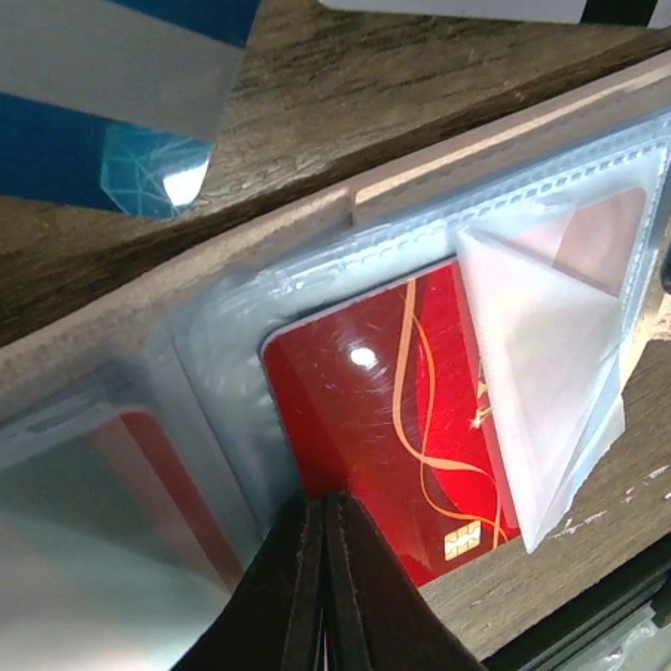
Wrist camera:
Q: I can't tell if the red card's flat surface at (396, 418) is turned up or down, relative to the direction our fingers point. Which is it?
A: down
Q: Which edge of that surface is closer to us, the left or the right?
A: left
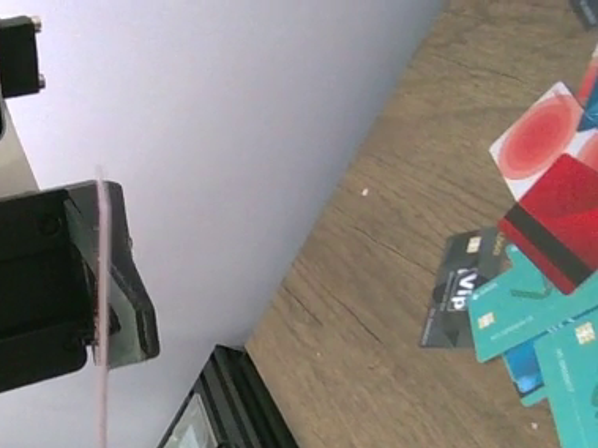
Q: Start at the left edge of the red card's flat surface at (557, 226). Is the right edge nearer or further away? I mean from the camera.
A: nearer
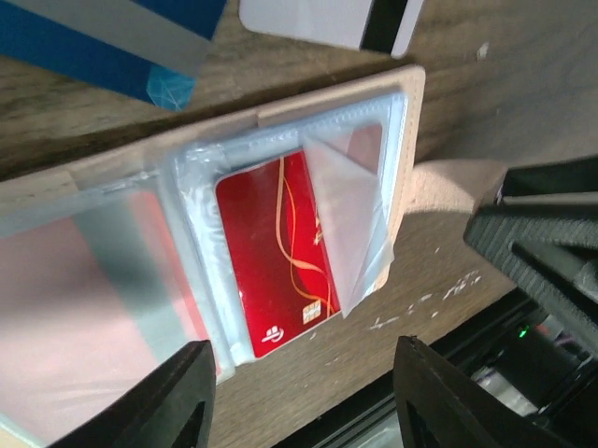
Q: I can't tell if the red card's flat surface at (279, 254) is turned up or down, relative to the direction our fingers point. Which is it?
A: down
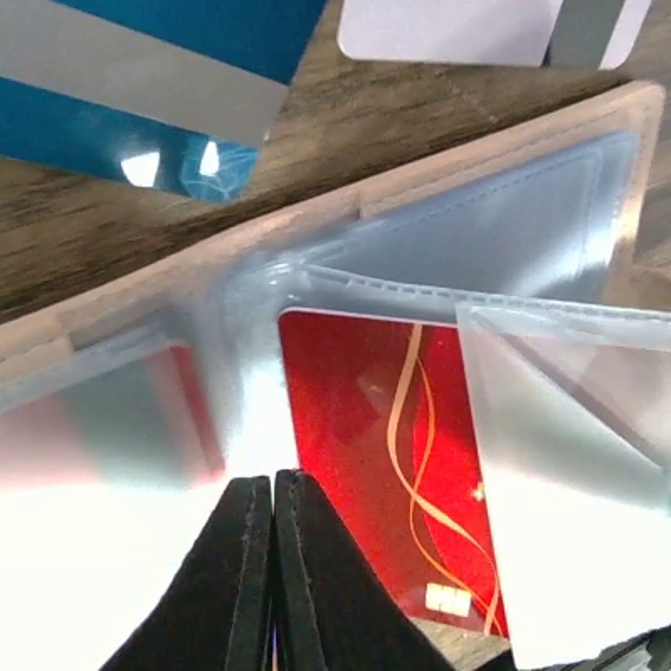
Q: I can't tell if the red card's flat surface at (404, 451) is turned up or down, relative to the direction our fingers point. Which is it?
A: down
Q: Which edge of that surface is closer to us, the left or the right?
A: right
